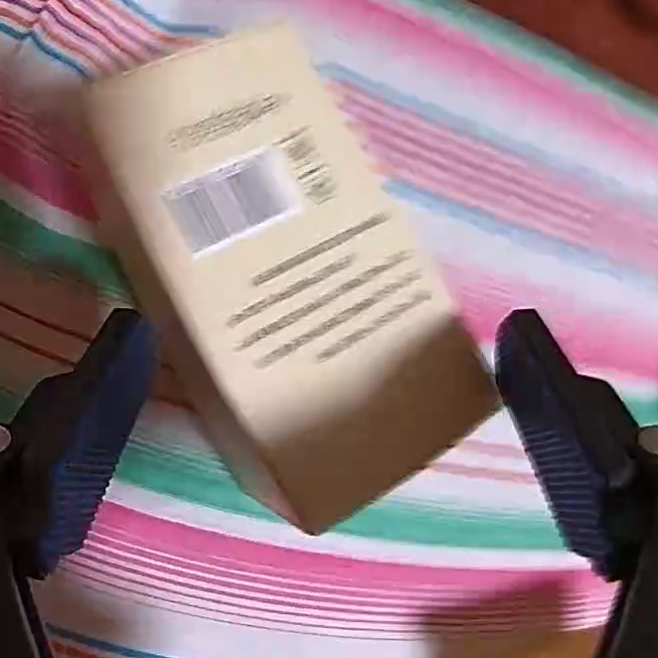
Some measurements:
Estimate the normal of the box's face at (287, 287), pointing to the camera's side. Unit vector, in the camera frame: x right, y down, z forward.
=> x=0.32, y=-0.11, z=-0.94
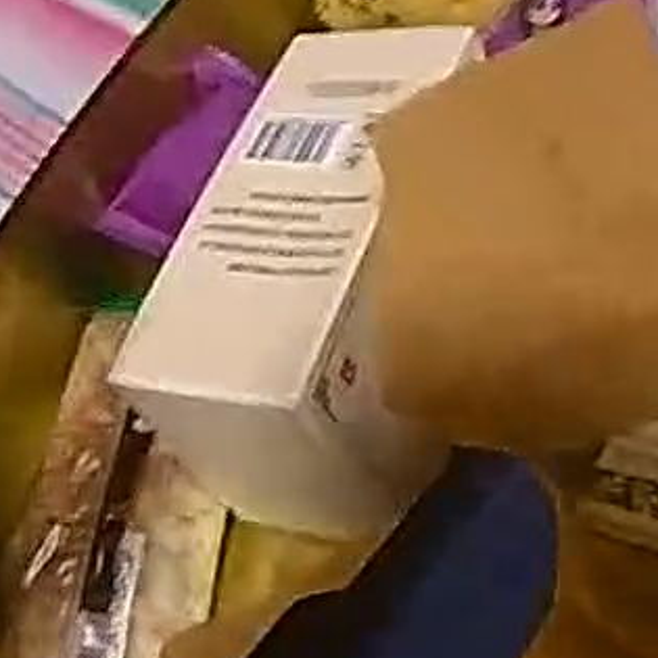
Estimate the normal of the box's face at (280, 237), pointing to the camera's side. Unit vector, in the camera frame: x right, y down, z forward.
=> x=-0.45, y=-0.59, z=-0.67
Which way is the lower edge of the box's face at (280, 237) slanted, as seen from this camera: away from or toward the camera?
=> Toward
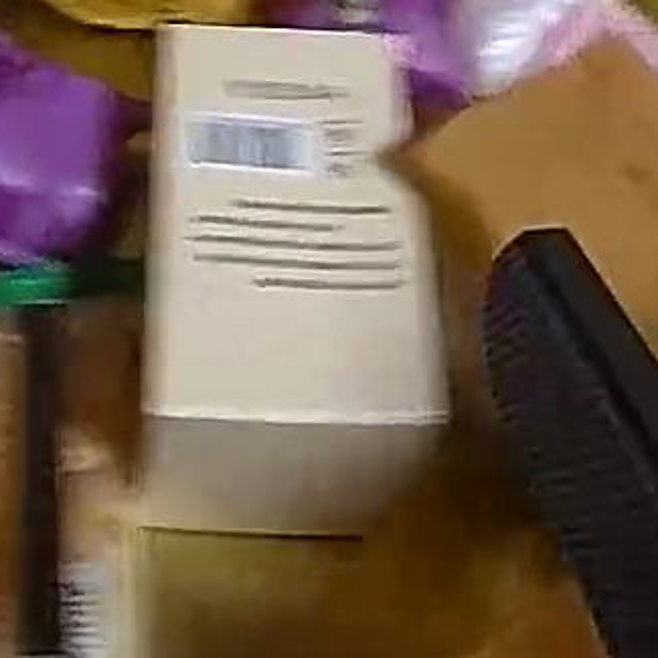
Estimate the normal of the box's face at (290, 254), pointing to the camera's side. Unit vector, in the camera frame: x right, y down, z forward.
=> x=0.18, y=-0.51, z=-0.84
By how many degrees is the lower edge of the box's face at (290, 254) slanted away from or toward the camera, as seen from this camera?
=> 35 degrees toward
